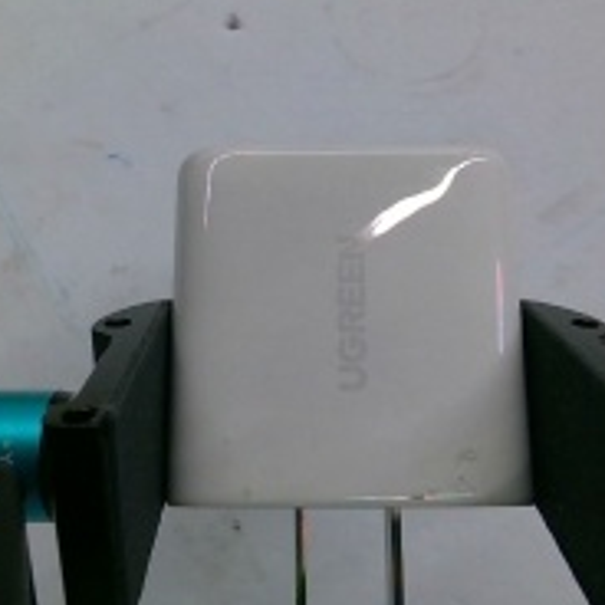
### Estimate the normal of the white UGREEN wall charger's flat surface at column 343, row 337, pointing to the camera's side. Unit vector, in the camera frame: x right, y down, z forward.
(0.02, -0.24, -0.97)

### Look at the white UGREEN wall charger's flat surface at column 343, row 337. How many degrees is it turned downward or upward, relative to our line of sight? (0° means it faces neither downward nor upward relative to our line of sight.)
11° up

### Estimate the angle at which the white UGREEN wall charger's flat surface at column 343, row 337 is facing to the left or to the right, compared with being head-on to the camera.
4° right

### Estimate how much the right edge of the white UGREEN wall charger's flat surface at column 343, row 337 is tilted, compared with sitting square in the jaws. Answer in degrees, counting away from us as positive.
-1

